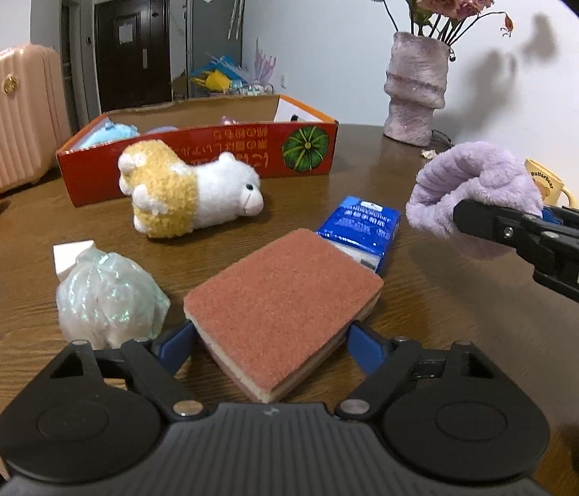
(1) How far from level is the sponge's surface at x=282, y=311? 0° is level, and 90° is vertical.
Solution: 1°
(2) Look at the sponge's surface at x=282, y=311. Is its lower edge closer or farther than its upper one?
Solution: Closer
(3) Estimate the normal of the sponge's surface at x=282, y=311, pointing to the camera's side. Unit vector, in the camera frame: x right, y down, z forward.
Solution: (0.09, -0.77, -0.63)
